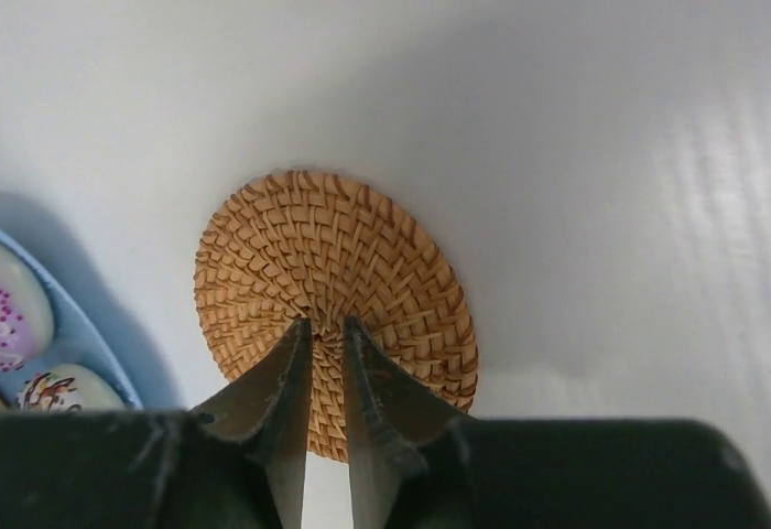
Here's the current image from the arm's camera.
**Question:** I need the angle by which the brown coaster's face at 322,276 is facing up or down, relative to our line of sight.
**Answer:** 19 degrees down

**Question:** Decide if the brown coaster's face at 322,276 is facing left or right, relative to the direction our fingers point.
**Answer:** left

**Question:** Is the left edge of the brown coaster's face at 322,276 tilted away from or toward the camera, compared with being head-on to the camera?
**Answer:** away

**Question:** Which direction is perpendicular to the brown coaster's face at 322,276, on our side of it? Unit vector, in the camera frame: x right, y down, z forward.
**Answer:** [-0.39, 0.25, -0.88]

